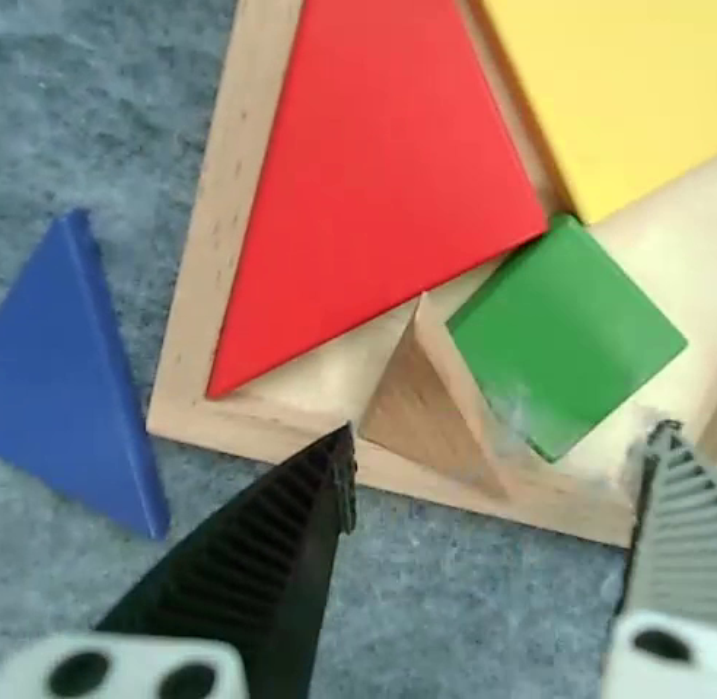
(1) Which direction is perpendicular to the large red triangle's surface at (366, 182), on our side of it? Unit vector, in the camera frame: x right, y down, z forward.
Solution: (0.02, 0.32, -0.95)
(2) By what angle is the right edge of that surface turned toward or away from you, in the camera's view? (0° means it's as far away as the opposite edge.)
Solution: 2° away
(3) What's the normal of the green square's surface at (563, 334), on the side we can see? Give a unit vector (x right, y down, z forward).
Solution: (0.03, 0.32, -0.95)
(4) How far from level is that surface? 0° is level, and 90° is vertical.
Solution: 1°
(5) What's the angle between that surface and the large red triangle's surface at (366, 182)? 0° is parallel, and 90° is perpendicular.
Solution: 1°
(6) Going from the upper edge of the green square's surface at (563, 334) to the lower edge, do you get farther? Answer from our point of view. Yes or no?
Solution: Yes
